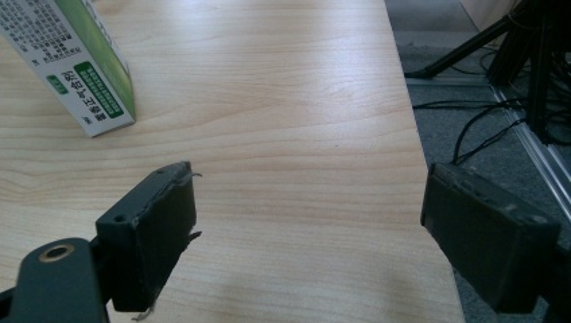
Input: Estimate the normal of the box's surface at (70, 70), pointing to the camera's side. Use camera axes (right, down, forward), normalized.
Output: (0.43, 0.65, -0.63)
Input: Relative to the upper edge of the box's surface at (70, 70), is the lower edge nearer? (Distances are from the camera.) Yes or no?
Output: no
